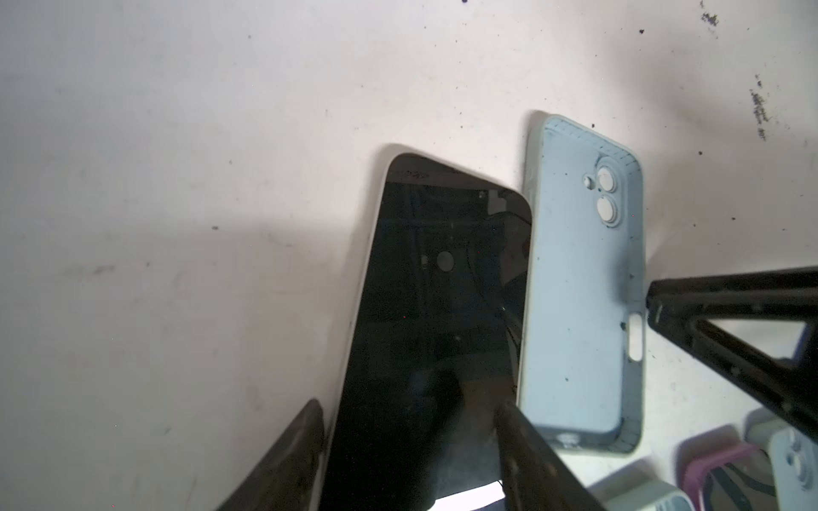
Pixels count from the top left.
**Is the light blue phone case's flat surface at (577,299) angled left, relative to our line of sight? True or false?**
False.

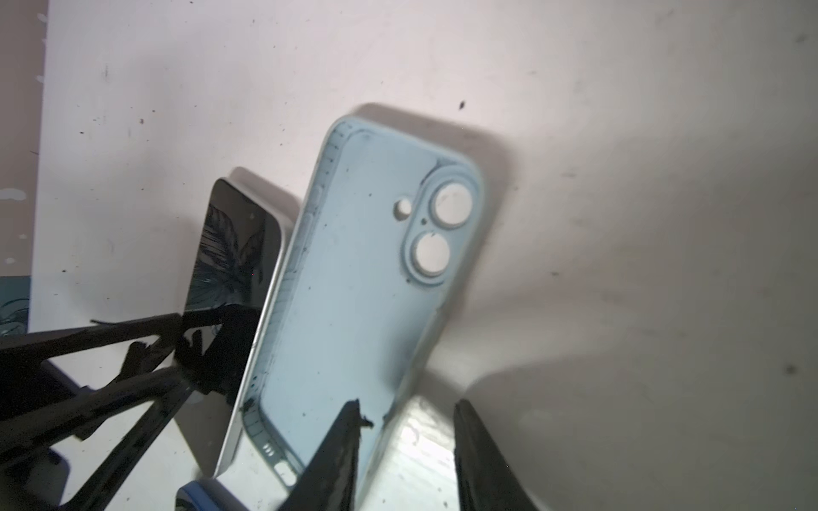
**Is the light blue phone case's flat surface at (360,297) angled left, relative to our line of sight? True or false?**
True.

